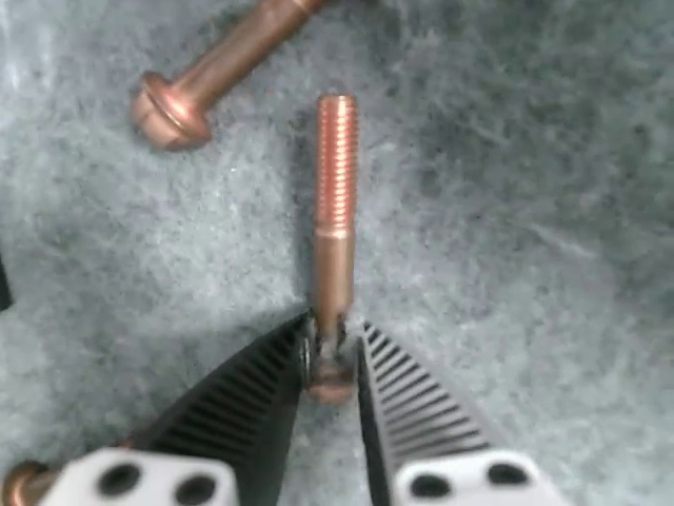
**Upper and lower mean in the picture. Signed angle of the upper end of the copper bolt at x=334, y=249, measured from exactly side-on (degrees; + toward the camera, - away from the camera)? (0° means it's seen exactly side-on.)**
20

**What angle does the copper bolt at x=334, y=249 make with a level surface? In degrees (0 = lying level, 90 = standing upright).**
1 degree

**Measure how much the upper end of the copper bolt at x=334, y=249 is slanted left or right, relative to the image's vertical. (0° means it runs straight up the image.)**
right by 2 degrees

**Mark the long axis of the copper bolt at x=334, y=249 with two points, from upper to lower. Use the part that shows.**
x=339, y=95 and x=328, y=403

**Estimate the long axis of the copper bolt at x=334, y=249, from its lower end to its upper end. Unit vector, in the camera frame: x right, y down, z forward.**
(0.04, -0.95, -0.32)

